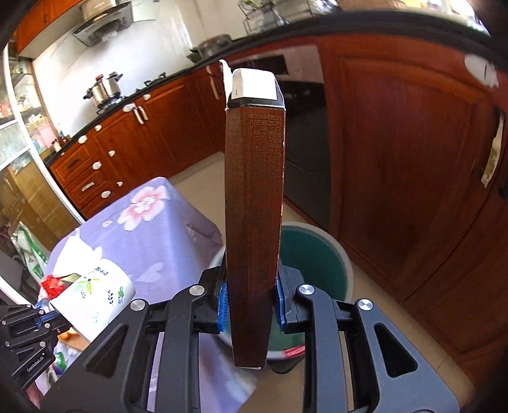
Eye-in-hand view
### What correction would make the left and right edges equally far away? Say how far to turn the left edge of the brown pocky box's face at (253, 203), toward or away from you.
Turn it 4 degrees away from me

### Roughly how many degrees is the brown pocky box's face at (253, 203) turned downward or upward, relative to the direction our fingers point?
1 degree down

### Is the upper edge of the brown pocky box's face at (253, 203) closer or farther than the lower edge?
Closer

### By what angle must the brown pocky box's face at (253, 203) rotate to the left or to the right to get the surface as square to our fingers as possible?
Turn it 3 degrees left

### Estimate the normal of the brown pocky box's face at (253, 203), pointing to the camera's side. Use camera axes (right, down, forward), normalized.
(0.07, 0.28, -0.96)

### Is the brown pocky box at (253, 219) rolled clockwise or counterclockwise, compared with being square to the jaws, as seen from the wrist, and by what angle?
2 degrees CW

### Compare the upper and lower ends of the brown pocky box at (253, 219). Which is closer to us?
Upper

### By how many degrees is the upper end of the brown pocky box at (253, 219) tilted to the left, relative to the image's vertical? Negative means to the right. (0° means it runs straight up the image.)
-2

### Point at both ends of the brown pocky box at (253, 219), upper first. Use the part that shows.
(258, 68) and (247, 368)

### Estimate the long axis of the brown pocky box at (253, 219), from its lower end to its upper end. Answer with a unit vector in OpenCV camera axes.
(0.03, -0.96, -0.26)

